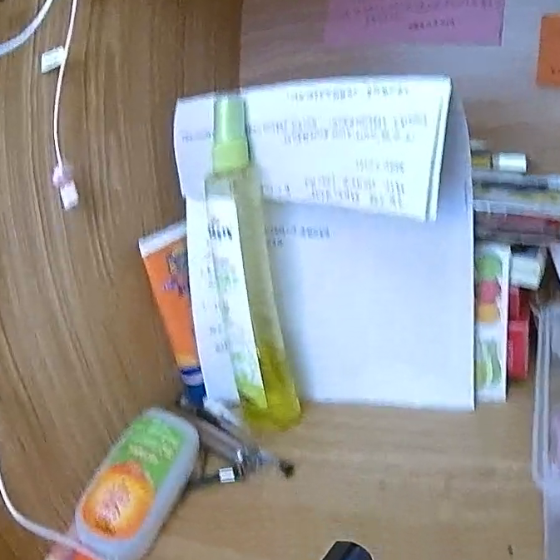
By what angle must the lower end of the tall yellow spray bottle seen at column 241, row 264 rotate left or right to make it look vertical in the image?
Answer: turn it 8 degrees left
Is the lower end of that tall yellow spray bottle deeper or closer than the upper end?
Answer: deeper
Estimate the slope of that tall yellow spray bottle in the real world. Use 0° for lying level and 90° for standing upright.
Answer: 87 degrees
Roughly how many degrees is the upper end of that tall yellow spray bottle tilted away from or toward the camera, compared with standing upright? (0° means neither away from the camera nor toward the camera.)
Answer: 3 degrees away
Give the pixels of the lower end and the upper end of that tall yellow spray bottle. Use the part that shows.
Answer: column 276, row 431 and column 230, row 94
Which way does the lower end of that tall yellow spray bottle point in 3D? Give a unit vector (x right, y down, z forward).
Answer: x=0.16, y=0.95, z=0.26
